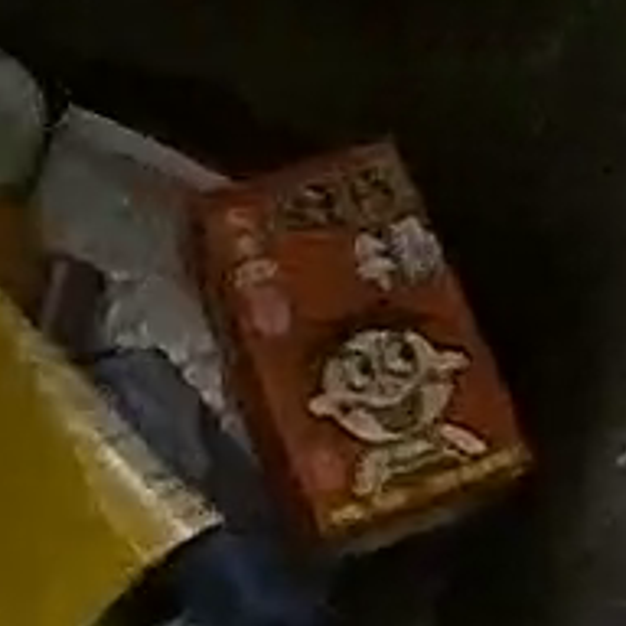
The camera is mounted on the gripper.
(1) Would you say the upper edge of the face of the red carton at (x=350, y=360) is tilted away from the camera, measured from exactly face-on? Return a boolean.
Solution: True
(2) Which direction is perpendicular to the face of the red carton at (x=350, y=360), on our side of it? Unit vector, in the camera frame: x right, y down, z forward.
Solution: x=0.11, y=-0.32, z=-0.94
